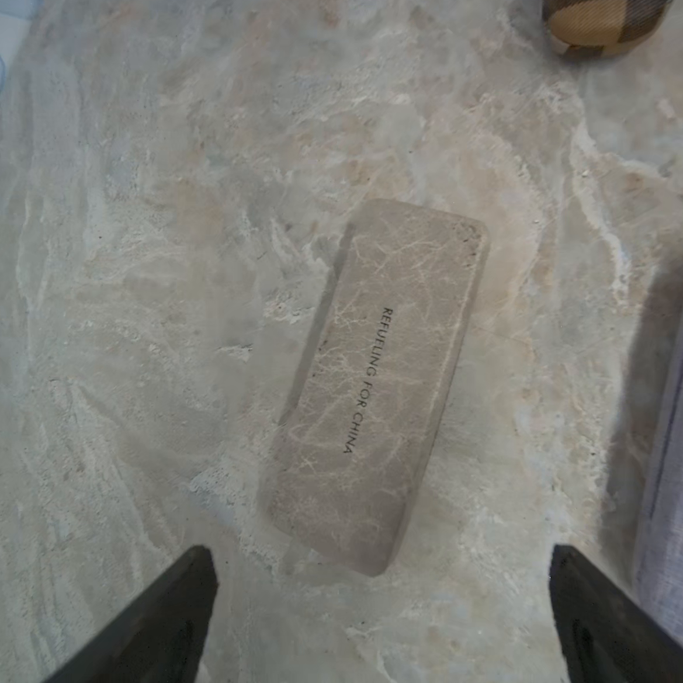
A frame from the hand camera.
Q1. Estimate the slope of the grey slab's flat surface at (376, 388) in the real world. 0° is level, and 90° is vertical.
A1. 0 degrees.

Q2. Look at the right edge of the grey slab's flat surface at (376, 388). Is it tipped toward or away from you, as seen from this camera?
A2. Toward.

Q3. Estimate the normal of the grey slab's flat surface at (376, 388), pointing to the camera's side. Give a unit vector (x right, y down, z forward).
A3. (-0.36, -0.13, -0.92)

